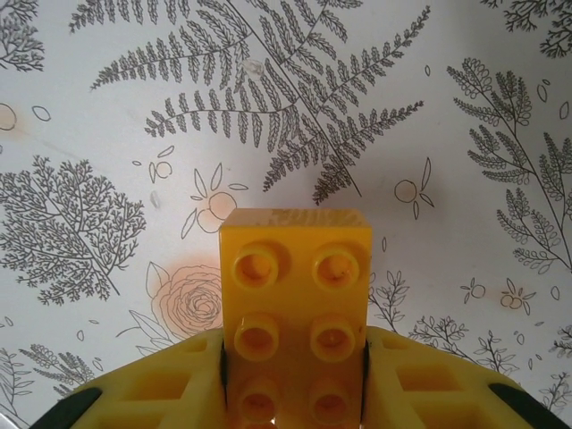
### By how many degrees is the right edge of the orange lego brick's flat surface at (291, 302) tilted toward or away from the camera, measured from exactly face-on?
0 degrees.

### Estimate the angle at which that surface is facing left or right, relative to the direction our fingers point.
1 degree left.

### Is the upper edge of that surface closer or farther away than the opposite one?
Closer.

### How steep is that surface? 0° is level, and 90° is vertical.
7 degrees.

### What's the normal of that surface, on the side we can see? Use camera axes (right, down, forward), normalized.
x=-0.02, y=0.18, z=-0.98

